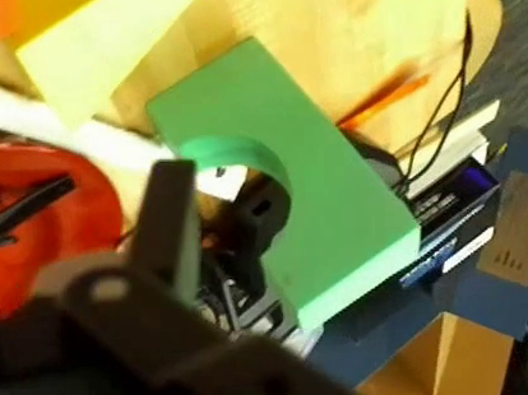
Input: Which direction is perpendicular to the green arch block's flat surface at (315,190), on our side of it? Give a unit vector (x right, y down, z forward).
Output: [-0.11, -0.45, -0.89]
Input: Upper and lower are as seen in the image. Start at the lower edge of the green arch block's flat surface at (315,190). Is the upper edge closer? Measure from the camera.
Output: no
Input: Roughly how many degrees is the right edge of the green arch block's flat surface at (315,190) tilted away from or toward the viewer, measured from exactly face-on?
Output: toward the viewer by 4 degrees
